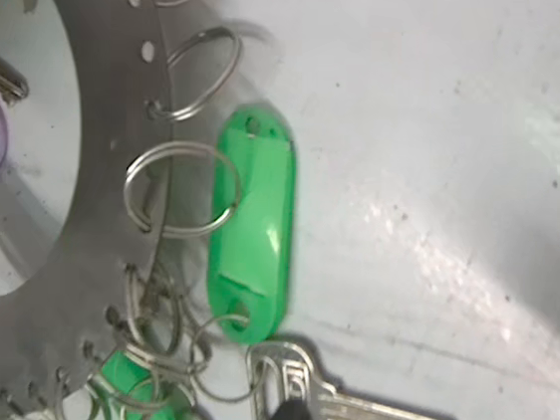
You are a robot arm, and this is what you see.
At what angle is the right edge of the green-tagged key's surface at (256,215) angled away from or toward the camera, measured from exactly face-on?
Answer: Toward the camera by 37°.
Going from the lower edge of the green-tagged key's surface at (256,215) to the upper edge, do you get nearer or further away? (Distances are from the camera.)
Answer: Nearer.
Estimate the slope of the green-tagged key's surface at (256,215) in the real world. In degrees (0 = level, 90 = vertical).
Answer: 11°.
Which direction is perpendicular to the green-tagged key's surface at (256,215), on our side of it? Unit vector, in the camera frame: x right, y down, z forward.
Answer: (-0.56, 0.15, -0.81)
